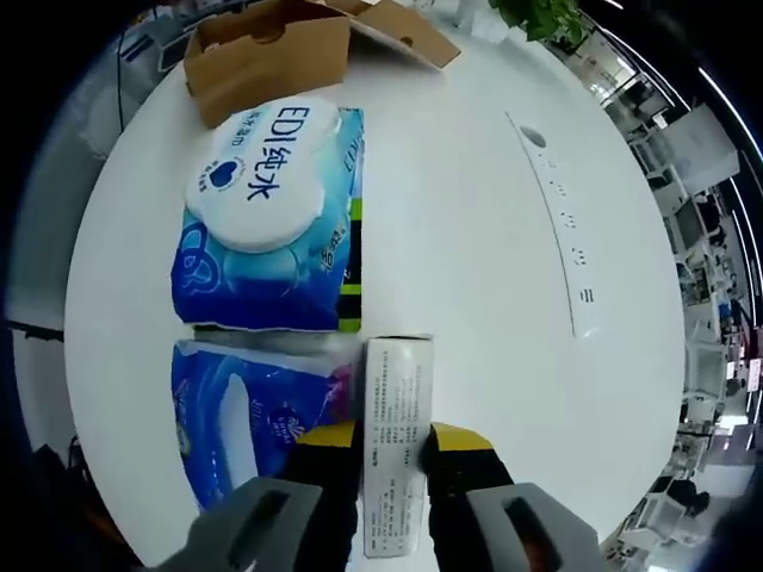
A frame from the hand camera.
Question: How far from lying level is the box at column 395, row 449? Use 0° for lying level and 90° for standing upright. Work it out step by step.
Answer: Ends: upper column 399, row 337; lower column 389, row 558
Axis, lower to upper (right, down, forward): x=0.05, y=-0.96, z=0.27
Up: x=0.16, y=-0.23, z=-0.96
Result: 1°

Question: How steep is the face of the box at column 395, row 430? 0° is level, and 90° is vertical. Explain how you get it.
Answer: Normal (right, down, forward): x=0.10, y=-0.28, z=-0.95
Up: x=0.16, y=-0.23, z=-0.96
Result: 4°

